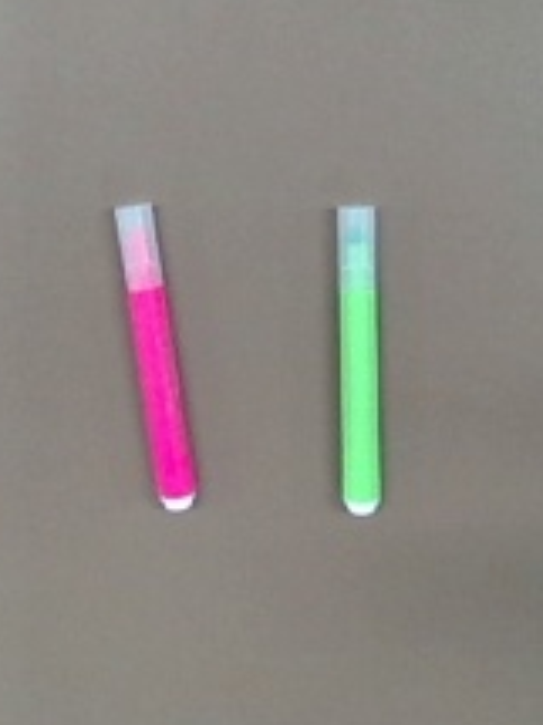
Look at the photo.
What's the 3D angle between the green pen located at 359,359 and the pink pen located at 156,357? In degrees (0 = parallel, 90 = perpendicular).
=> 6 deg
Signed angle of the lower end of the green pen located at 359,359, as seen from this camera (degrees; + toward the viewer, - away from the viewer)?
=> -11
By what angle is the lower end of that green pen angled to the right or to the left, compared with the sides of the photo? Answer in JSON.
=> {"direction": "right", "degrees": 1}
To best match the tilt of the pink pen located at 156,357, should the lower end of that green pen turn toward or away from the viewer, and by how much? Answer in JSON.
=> {"turn": "away", "degrees": 1}
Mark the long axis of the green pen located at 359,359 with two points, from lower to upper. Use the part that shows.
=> 363,514 and 356,206
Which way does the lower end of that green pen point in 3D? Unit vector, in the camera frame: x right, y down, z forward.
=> [0.03, 0.98, 0.18]
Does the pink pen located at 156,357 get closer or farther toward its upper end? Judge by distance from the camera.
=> Closer
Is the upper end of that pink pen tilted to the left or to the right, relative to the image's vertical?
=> Left
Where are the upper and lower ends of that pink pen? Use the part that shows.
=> 133,204 and 181,511
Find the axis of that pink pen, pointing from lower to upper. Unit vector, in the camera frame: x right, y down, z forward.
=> [-0.14, -0.97, -0.19]
